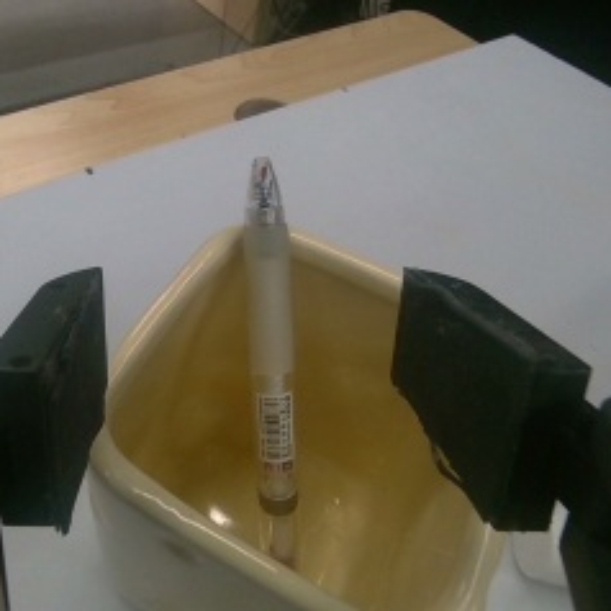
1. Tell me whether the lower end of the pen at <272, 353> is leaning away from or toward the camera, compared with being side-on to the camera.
away from the camera
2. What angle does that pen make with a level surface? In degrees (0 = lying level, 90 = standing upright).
53 degrees
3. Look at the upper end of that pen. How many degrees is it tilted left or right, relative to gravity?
left by 25 degrees
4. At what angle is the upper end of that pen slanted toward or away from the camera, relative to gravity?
away from the camera by 31 degrees
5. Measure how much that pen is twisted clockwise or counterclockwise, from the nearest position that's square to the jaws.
counterclockwise by 5 degrees
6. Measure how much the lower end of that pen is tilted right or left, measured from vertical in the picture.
right by 3 degrees
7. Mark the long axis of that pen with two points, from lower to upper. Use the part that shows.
<282, 563> and <262, 157>
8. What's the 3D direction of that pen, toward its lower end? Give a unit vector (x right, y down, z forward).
x=0.03, y=0.96, z=0.29
